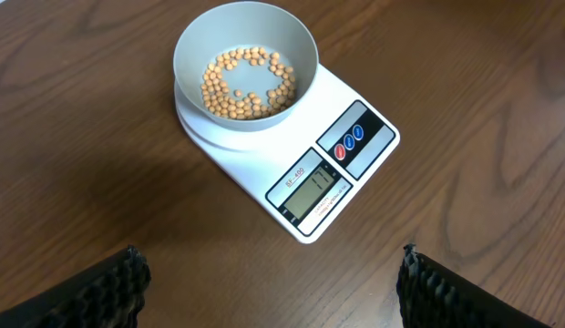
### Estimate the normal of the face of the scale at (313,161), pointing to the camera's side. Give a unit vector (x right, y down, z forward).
x=0.14, y=-0.25, z=-0.96

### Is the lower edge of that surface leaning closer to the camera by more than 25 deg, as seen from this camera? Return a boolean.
False

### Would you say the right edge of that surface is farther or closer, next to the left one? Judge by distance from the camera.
Farther

